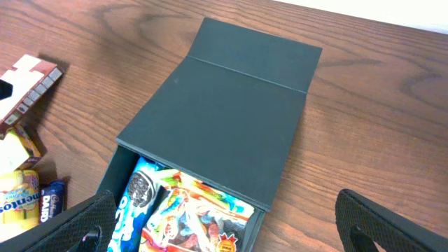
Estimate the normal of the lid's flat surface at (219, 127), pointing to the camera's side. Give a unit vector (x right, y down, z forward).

[0.03, -0.58, -0.81]

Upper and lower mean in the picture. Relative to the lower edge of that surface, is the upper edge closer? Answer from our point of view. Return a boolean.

False

